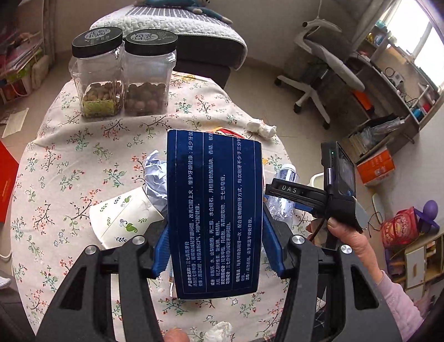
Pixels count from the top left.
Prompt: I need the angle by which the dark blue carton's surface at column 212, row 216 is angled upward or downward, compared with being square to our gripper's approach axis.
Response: 20 degrees up

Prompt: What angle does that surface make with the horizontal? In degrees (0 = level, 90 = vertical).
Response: 27 degrees

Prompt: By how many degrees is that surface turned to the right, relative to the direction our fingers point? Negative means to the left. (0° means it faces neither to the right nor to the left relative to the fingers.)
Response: 12

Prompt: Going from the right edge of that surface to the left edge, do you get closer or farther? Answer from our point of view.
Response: Closer

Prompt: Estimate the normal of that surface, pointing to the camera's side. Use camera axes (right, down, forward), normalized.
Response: x=0.23, y=-0.05, z=-0.97

